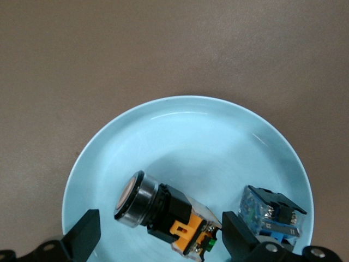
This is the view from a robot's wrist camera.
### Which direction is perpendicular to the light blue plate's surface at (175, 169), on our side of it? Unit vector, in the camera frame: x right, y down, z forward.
x=-0.01, y=0.10, z=-0.99

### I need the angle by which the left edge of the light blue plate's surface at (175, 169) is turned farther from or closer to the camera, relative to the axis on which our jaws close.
0 deg

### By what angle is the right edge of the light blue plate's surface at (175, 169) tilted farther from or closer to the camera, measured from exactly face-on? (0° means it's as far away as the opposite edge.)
0 deg

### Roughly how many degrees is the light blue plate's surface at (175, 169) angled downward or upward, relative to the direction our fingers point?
1 deg down

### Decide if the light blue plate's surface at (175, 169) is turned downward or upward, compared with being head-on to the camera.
Down

